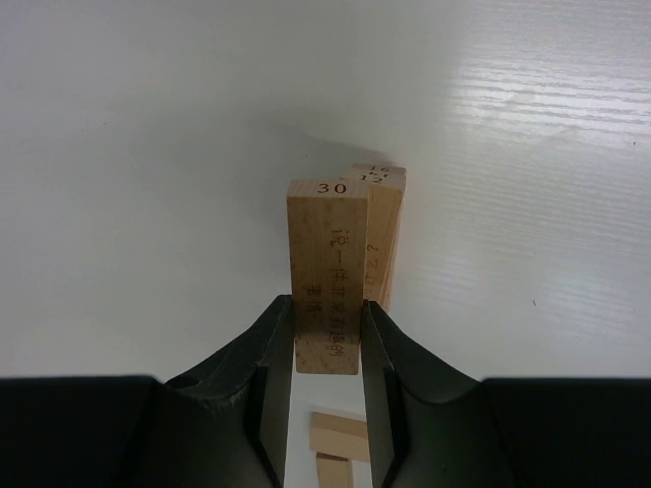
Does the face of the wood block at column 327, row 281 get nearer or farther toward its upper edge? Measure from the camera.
Nearer
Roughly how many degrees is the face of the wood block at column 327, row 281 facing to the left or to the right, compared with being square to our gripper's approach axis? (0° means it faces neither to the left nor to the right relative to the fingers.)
To the left by 3°
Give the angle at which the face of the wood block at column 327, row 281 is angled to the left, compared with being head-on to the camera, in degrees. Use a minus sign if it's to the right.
3
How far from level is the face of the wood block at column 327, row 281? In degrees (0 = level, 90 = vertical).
10°
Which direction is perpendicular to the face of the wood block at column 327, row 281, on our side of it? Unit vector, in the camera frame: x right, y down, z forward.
x=-0.05, y=0.43, z=-0.90
